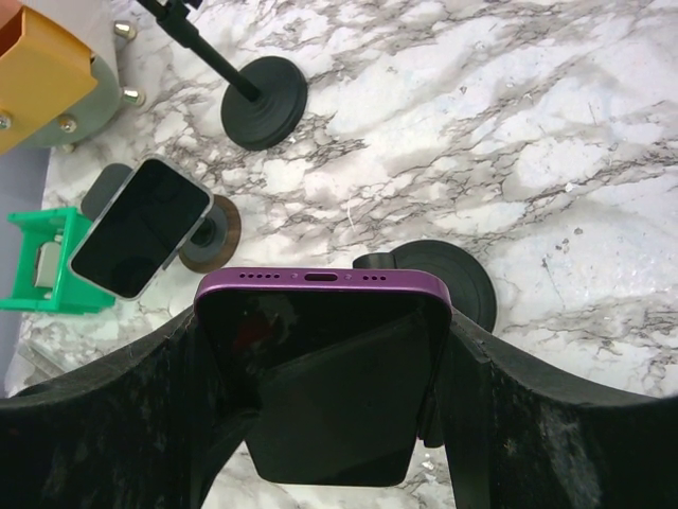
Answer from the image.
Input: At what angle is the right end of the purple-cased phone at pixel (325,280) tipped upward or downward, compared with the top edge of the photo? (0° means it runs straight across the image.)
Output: 0°
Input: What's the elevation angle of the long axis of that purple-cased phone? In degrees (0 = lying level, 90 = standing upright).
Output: 26°
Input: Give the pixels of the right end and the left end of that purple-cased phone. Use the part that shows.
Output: (451,281) and (196,279)
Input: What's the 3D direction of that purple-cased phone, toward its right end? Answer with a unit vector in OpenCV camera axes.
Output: x=1.00, y=0.01, z=0.02
